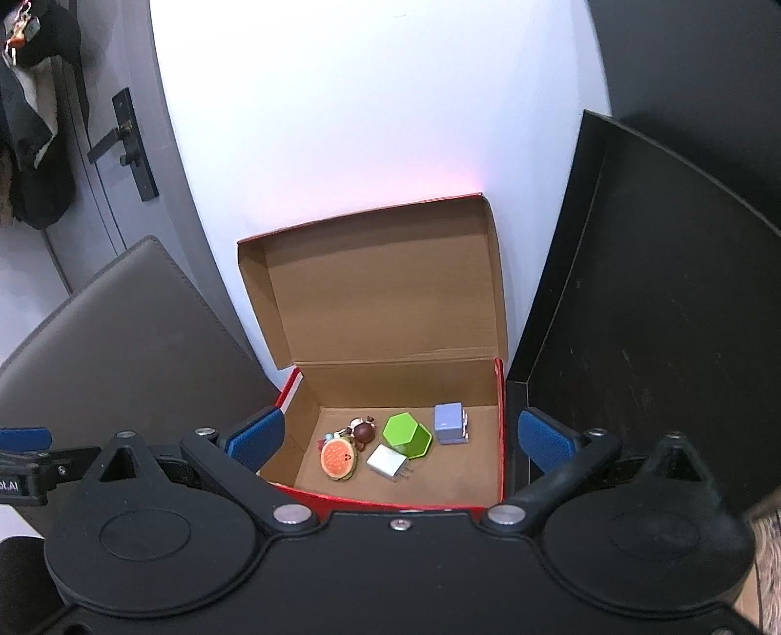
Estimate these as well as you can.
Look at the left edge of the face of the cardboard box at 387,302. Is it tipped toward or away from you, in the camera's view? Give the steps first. Normal (right, down, forward): x=-0.25, y=0.40, z=-0.88
Result: Away.
